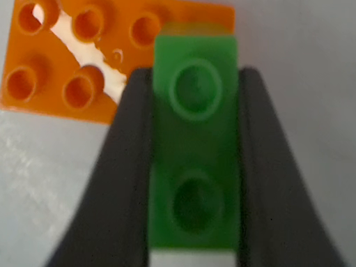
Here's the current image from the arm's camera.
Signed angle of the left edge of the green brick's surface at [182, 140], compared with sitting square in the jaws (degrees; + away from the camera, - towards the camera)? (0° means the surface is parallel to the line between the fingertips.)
6
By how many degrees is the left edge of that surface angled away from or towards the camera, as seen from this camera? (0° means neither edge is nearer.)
away by 7°
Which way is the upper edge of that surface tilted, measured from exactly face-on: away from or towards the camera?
towards
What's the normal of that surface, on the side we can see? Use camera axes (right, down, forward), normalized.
x=-0.13, y=0.18, z=-0.97
